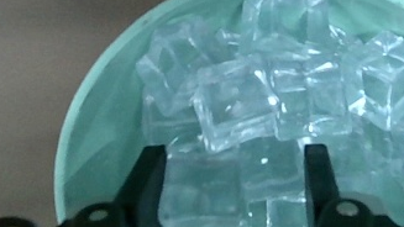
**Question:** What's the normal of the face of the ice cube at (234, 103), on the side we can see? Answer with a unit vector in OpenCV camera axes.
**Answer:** x=-0.11, y=0.27, z=-0.96

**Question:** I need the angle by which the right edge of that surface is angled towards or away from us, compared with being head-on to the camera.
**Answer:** 3° towards us

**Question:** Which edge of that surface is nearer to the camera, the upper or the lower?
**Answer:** the upper edge

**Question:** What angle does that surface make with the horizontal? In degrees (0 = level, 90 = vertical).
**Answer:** 7°

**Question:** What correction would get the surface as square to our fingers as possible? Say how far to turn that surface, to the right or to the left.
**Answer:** 0°

